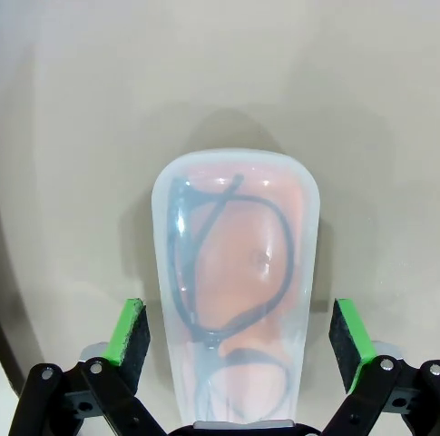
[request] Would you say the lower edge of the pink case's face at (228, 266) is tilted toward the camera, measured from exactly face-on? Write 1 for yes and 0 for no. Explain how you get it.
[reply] Normal (right, down, forward): x=-0.05, y=0.24, z=-0.97
Result: 0
